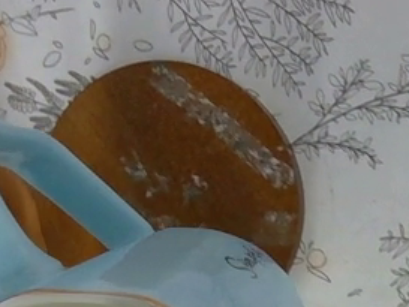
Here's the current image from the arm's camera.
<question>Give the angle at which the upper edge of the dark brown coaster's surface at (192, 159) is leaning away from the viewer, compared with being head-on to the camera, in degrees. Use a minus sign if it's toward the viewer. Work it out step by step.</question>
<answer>Normal (right, down, forward): x=-0.31, y=-0.04, z=-0.95
Result: 2</answer>
